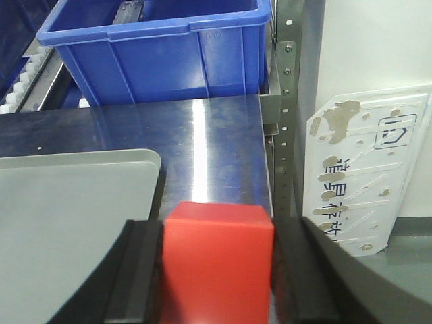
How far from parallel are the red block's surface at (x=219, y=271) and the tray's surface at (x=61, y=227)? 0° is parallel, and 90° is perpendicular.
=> 53 degrees.
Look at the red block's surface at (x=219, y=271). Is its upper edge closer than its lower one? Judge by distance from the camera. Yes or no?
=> Yes.
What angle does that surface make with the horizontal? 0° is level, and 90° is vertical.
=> 55 degrees.
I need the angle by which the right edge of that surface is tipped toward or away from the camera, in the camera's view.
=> Away from the camera by 2 degrees.
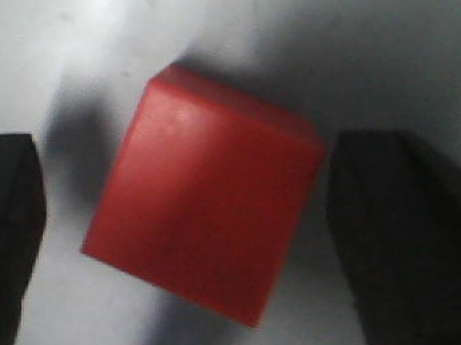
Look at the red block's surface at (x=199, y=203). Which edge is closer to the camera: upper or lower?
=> The upper edge.
